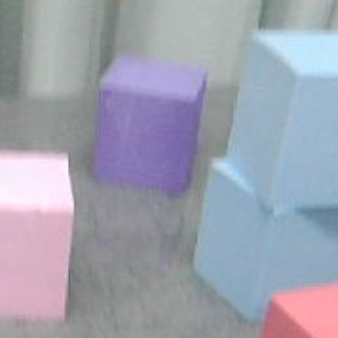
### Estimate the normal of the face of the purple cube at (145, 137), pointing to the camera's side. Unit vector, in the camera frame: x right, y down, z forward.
(-0.17, 0.36, -0.92)

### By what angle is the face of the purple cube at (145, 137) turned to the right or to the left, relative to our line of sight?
Left by 12°.

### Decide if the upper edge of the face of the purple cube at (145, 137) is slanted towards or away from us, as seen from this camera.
Towards.

